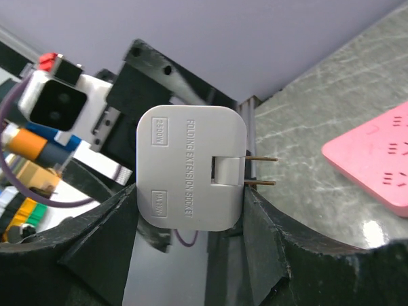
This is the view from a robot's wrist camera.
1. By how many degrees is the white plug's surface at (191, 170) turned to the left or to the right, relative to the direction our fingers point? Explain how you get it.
Normal (right, down, forward): [-0.04, 0.08, -1.00]
Fingers: [0.00, -0.76, 0.65]
Result: To the left by 3 degrees.
